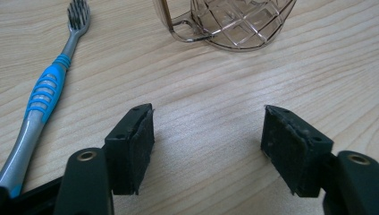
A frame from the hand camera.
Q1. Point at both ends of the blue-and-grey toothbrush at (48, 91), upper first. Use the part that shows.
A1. (88, 2) and (0, 197)

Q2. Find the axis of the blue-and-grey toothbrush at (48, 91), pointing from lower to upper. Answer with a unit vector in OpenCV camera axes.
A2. [-0.03, -0.85, 0.53]

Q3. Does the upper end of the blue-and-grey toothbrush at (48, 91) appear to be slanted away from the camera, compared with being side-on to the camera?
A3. Yes

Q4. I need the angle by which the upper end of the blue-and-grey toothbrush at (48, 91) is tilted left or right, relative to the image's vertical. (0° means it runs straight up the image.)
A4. 24° right

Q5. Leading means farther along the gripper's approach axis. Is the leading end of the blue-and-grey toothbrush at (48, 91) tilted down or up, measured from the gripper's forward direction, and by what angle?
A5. 40° up

